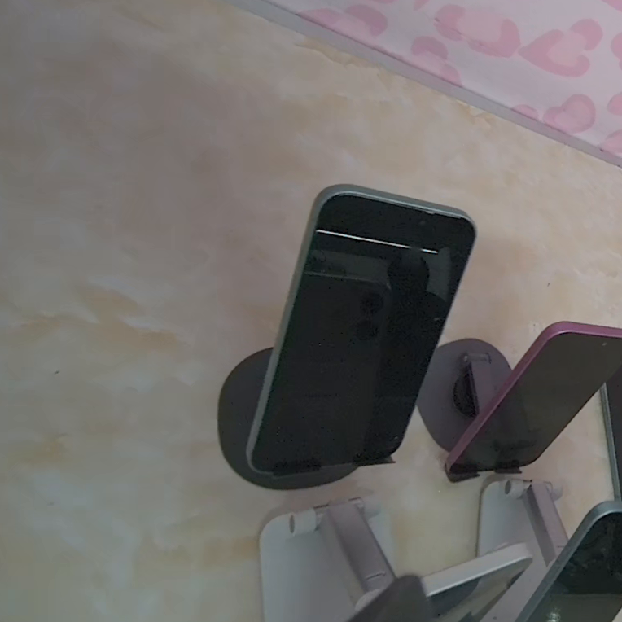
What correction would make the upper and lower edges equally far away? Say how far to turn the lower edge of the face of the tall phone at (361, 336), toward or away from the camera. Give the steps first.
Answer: Normal (right, down, forward): (0.17, 0.54, -0.82)
Result: turn it toward the camera by 36°
